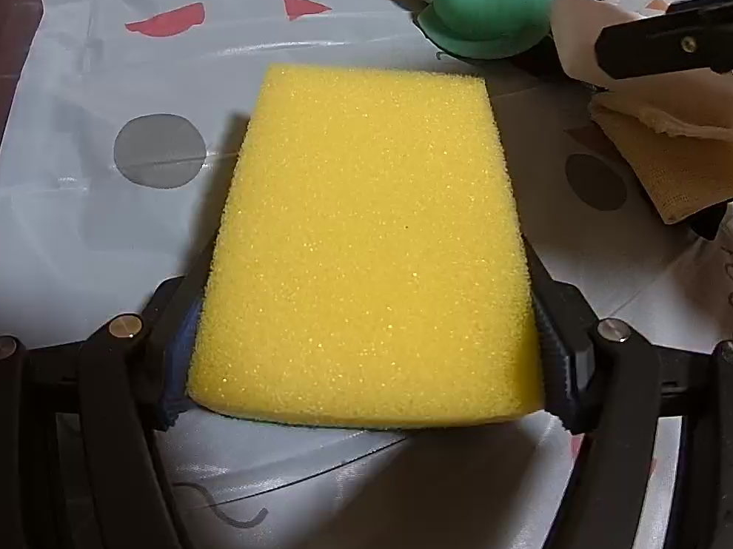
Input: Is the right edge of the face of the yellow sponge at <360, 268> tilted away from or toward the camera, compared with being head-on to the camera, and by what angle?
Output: 5° away
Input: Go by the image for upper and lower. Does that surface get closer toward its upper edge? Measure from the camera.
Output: Nope
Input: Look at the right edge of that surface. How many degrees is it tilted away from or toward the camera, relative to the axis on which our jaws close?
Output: 4° away
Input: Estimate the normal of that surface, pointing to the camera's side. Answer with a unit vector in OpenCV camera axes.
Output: (0.08, -0.40, -0.91)
